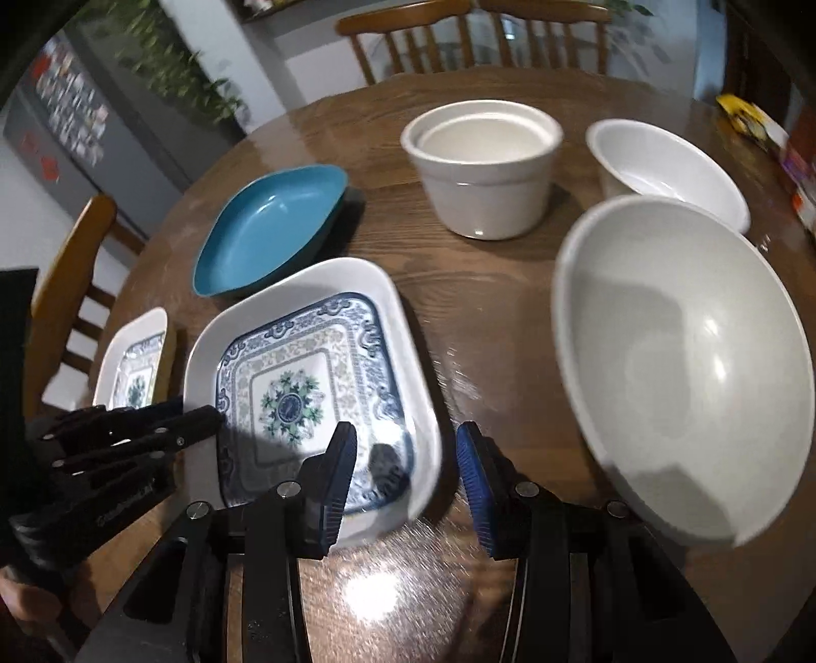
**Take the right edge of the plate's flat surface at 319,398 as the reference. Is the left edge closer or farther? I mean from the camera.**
farther

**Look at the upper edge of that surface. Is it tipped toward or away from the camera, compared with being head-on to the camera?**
away

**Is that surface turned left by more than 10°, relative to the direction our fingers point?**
yep

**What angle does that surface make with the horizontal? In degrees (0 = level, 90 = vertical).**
2°

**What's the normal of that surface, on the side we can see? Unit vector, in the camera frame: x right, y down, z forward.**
x=-0.24, y=-0.42, z=-0.87

